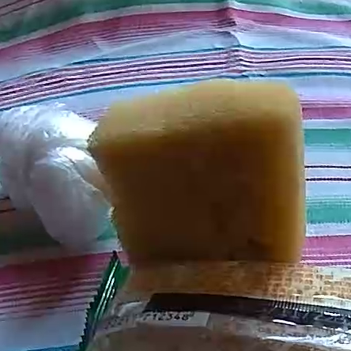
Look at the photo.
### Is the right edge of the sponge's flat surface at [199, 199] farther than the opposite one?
no

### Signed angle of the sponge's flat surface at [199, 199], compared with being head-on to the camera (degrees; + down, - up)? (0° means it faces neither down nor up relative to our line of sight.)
41

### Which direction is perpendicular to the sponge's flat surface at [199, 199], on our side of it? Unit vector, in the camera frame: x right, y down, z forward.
x=-0.18, y=0.61, z=-0.77

